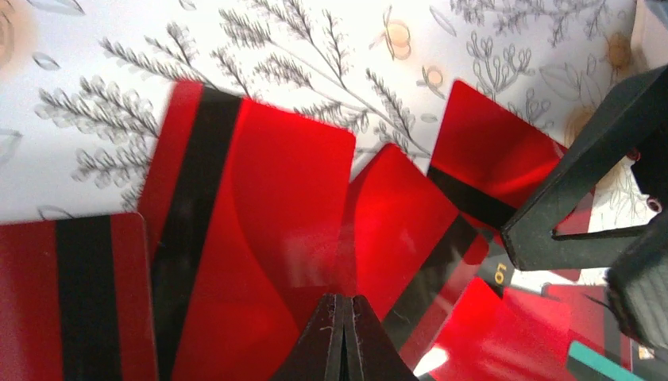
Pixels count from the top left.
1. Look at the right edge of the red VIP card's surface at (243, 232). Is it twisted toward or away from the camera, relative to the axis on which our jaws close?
Away from the camera.
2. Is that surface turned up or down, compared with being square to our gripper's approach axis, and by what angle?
31 degrees up.
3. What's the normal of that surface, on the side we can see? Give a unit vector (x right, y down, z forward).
(0.33, -0.11, -0.94)
